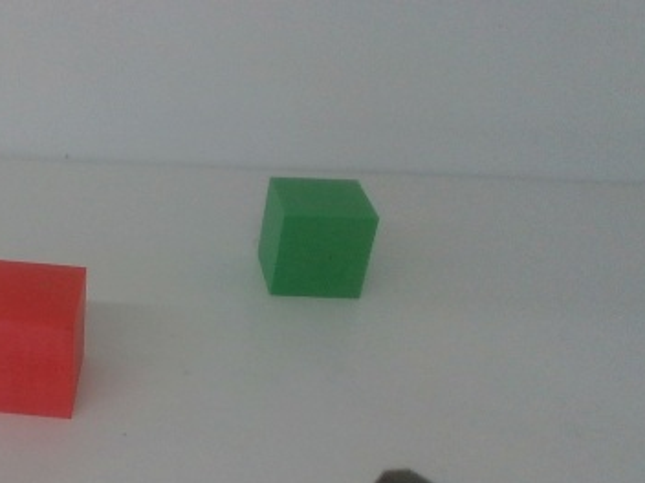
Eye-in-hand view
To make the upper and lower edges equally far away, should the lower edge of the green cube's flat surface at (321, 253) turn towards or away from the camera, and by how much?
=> turn it 30° towards the camera
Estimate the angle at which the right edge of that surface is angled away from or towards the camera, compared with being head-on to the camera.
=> 9° away from the camera
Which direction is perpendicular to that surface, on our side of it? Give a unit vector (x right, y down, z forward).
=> [0.14, 0.48, -0.86]
